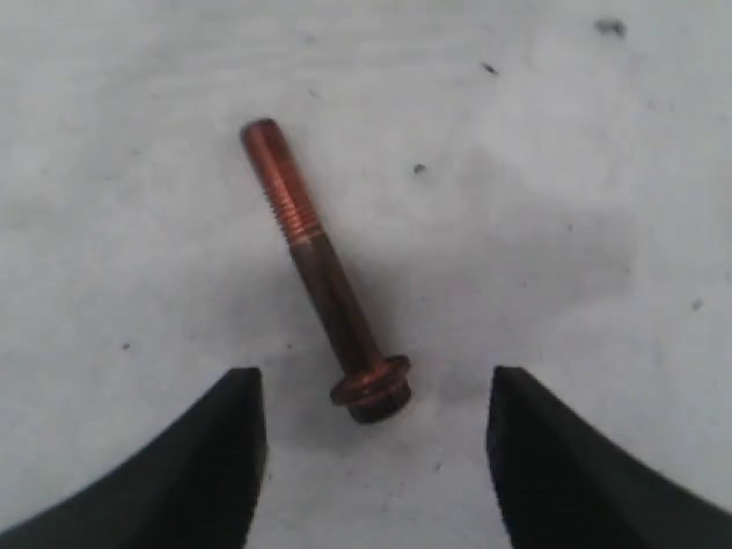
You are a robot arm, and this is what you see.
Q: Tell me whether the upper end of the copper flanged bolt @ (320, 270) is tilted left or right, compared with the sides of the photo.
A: left
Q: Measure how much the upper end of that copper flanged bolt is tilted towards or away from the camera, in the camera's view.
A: towards by 2°
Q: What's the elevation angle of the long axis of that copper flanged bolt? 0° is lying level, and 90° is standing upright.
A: 5°
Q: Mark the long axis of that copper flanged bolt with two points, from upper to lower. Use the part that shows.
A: (253, 122) and (387, 416)
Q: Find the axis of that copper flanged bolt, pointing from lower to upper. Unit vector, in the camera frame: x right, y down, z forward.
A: x=-0.41, y=-0.91, z=-0.08
